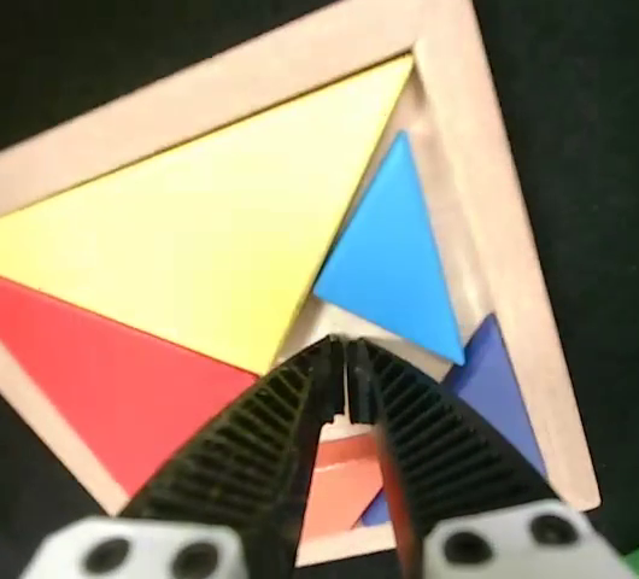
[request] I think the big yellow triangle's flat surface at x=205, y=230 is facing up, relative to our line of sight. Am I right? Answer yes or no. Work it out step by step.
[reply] Normal (right, down, forward): [-0.12, 0.48, -0.87]
Result: no
